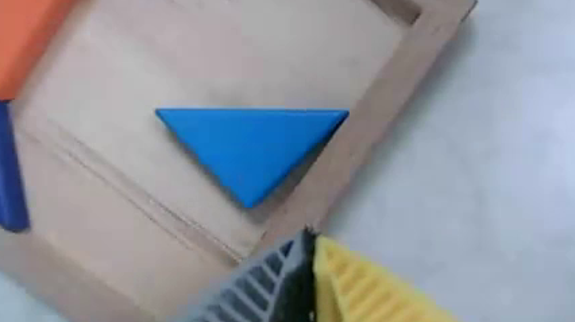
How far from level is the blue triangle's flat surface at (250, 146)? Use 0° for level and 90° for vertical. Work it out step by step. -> Normal (right, down, forward): (-0.19, 0.03, -0.98)
Up: (-0.17, 0.04, -0.98)
Result: 1°
